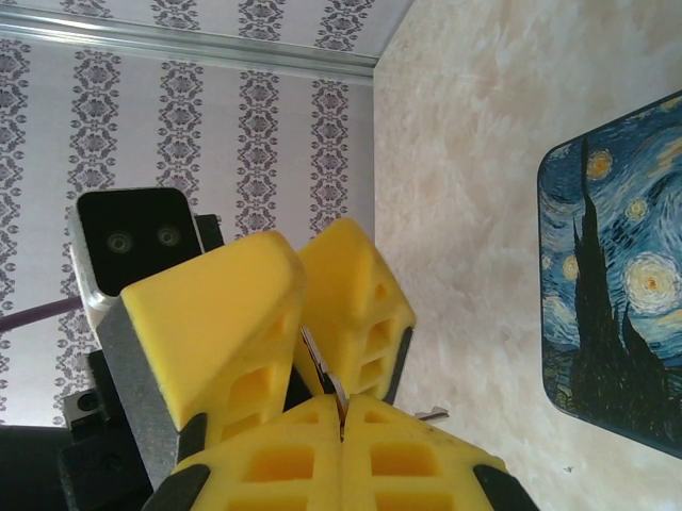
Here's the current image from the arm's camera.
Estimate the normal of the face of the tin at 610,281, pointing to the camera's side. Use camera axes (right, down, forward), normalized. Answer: [-0.97, -0.02, -0.23]
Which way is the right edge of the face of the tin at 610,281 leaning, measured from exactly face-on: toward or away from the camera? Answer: toward
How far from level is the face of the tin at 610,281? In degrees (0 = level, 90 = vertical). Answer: 1°
